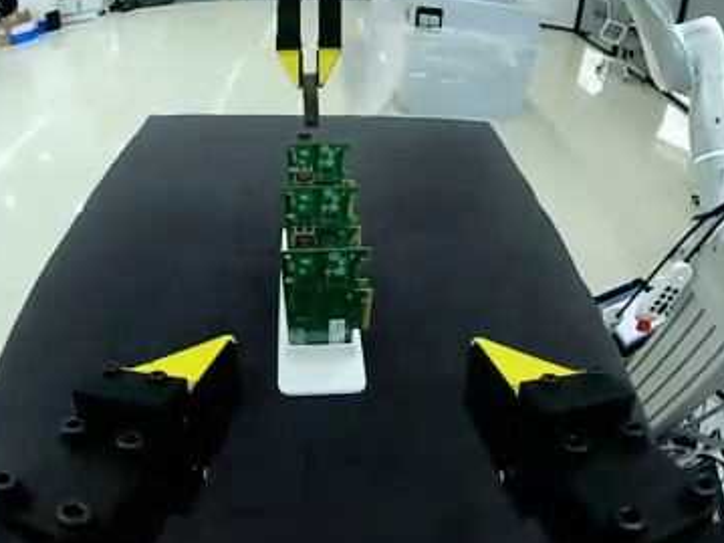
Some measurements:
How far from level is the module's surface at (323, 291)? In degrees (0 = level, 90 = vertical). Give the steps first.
Normal (right, down, forward): x=0.12, y=0.70, z=-0.71
Up: x=0.07, y=-0.69, z=-0.72
Result: 88 degrees.
